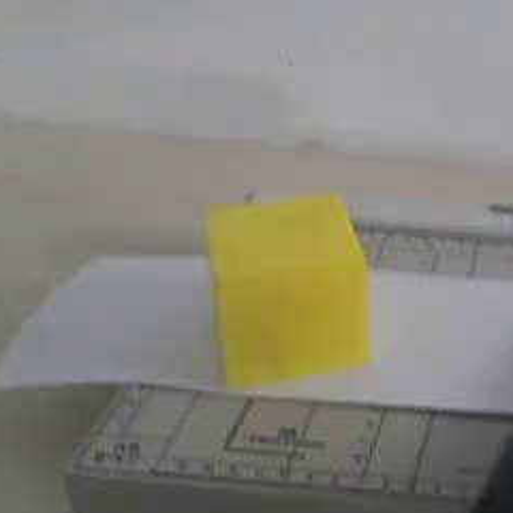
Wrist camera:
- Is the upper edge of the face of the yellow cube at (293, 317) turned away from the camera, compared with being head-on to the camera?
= No.
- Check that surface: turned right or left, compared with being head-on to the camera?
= Right.
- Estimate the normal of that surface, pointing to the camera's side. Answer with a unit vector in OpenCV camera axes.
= [0.15, 0.52, -0.84]
